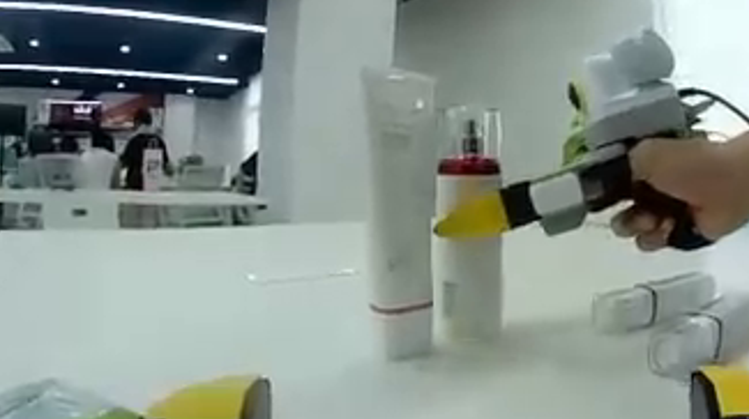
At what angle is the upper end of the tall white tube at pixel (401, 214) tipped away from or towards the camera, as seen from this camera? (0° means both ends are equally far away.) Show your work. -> Ends: upper (407, 70); lower (400, 358)
Axis, lower to upper (right, down, forward): x=0.03, y=-1.00, z=-0.05
Result: Towards the camera by 3 deg.
